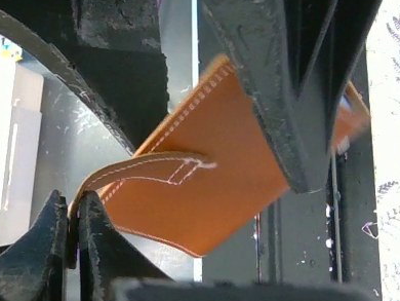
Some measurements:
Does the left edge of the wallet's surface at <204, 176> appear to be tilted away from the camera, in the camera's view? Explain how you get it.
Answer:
Normal (right, down, forward): x=0.39, y=0.56, z=-0.73
Result: no
